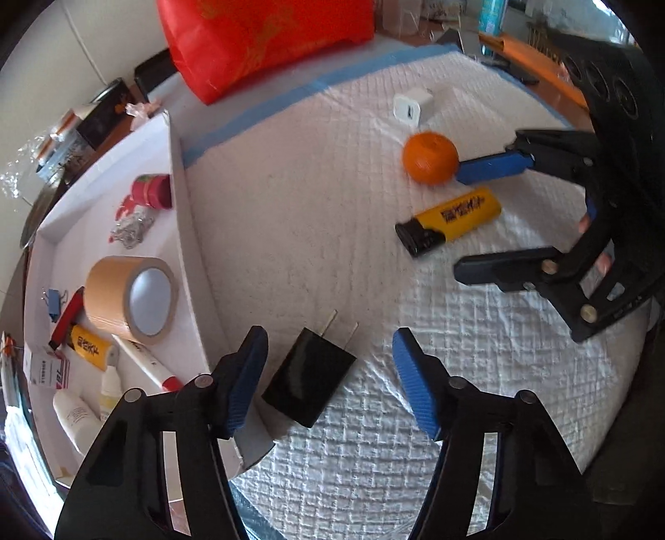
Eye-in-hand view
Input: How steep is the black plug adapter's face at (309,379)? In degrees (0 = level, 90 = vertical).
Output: 0 degrees
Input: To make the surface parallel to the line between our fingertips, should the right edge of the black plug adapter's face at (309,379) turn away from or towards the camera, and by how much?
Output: Turn it away from the camera by 6 degrees
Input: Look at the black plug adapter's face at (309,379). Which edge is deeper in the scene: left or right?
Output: Left
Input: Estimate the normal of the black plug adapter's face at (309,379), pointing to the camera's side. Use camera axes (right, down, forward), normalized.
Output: [-0.07, -0.36, -0.93]
